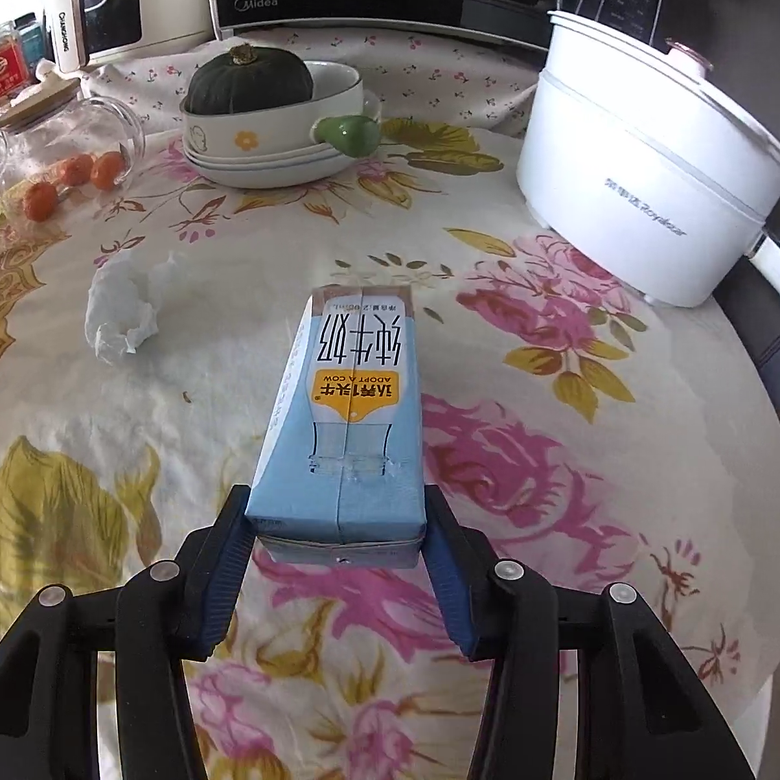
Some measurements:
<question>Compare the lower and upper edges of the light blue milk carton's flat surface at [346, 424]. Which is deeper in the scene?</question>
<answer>the upper edge</answer>
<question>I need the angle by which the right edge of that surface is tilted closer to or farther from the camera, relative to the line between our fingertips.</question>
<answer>closer to the camera by 6°</answer>
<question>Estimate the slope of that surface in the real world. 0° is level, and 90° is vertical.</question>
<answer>9°</answer>
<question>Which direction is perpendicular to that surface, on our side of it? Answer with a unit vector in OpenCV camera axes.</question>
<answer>(0.01, -0.60, -0.80)</answer>
